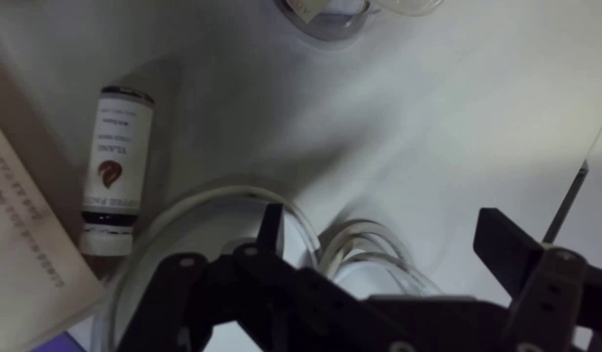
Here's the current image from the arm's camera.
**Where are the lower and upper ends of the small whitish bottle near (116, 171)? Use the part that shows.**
(104, 256) and (128, 88)

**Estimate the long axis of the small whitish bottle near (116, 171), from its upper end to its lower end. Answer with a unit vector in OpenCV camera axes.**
(-0.10, 0.99, -0.09)

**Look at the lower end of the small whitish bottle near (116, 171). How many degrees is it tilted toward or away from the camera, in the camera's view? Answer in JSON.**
{"direction": "toward", "degrees": 3}

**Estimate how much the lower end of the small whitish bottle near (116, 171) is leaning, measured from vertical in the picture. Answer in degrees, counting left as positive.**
8

